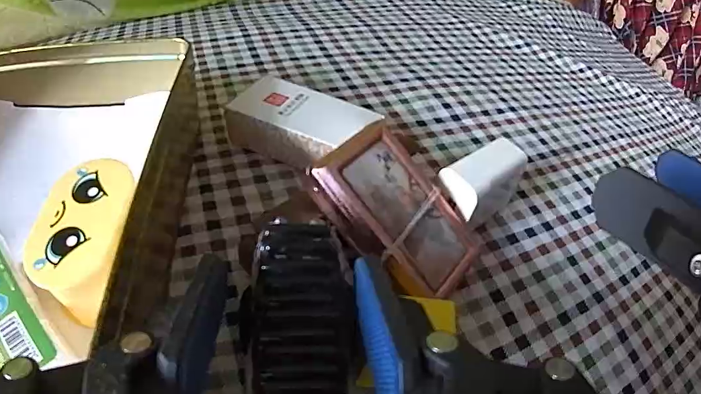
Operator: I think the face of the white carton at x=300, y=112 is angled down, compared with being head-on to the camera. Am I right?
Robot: no
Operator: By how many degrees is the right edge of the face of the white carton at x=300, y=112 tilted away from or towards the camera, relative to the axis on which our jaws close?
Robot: 0°
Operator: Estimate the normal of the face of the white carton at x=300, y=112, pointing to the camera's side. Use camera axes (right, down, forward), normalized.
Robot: x=0.12, y=-0.68, z=-0.72
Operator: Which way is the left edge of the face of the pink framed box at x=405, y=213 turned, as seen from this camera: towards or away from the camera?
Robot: towards
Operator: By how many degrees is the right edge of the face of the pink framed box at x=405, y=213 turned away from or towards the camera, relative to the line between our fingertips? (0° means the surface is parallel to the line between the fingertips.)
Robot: away by 17°
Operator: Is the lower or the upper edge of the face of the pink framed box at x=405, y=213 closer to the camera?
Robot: lower
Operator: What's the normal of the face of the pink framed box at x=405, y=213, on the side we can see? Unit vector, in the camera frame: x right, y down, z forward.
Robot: x=0.44, y=-0.32, z=-0.84
